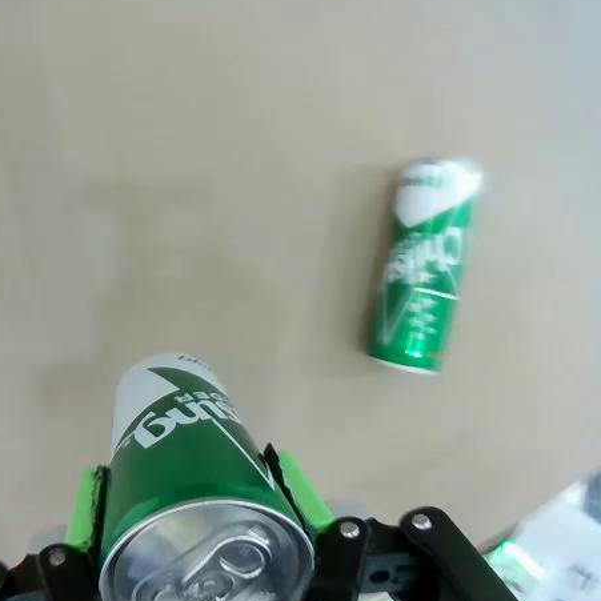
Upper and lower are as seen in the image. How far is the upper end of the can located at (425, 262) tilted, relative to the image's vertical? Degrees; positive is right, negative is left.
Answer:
10
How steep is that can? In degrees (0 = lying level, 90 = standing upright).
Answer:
2 deg
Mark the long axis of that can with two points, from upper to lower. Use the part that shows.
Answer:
(440, 155) and (402, 368)
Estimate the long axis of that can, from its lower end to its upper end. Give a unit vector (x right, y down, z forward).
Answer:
[0.21, -0.98, -0.02]
